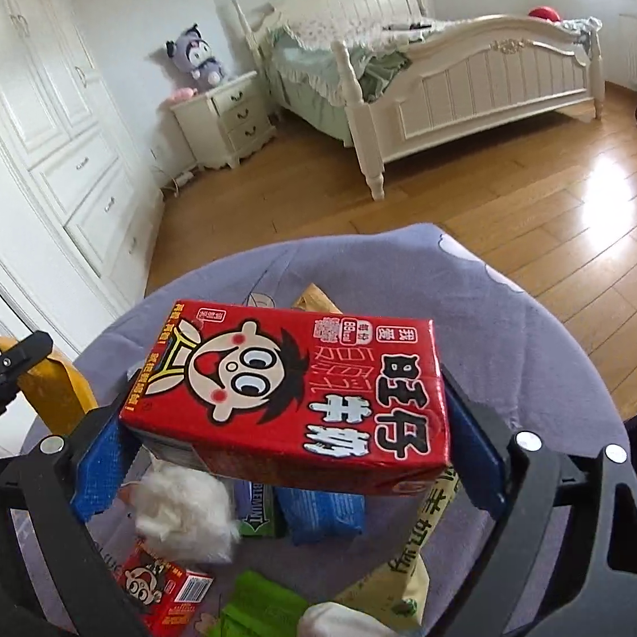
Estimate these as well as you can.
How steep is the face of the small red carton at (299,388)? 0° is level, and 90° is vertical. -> 16 deg.
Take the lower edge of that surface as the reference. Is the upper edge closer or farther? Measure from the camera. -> Farther.
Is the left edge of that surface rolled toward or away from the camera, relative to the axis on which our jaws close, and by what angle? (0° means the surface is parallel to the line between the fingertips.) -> Away from the camera by 4 deg.
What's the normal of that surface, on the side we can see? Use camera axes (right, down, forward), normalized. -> [0.00, -0.67, -0.74]
